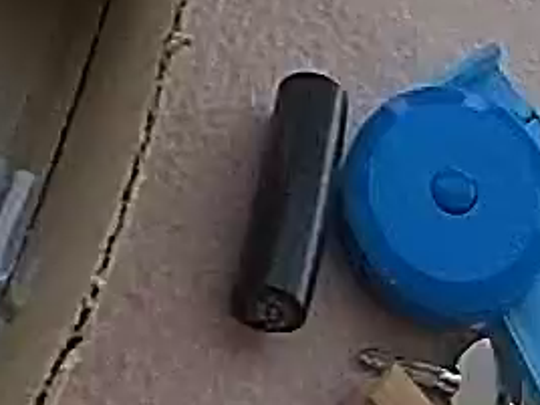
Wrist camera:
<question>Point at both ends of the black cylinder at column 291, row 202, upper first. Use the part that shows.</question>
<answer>column 313, row 70 and column 263, row 333</answer>
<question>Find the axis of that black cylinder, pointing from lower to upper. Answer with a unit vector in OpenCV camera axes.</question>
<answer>x=0.18, y=-0.81, z=0.55</answer>
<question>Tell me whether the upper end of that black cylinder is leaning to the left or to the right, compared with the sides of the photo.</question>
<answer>To the right</answer>
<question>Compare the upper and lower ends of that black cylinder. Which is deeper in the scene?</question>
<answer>The upper end</answer>
